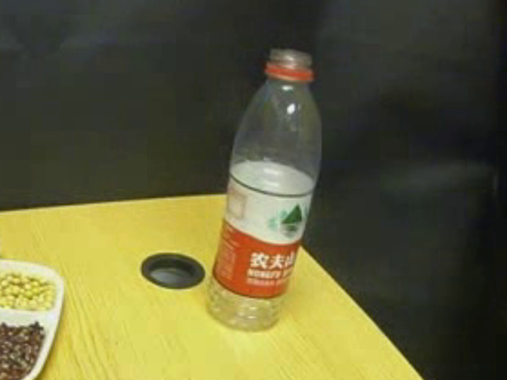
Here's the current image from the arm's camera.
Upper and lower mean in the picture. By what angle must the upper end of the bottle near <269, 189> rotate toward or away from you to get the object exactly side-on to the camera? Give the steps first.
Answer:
Ends: upper <289, 49>; lower <236, 328>
Axis, lower to upper (right, down, forward): (0.18, -0.96, -0.22)
Result: turn it 13° away from me
